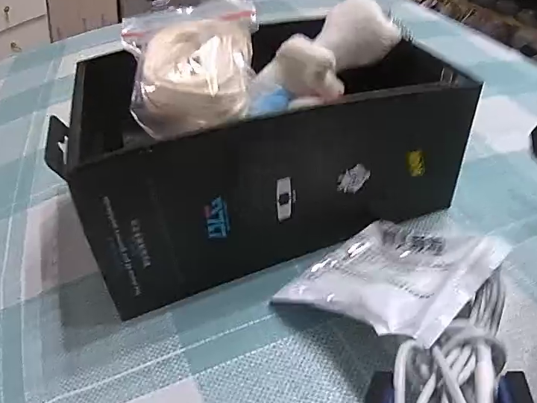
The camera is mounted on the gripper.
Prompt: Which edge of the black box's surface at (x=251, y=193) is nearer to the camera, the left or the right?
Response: left

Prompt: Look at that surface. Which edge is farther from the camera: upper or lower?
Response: lower

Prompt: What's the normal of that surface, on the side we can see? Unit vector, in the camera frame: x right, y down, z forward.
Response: (0.36, 0.55, -0.75)

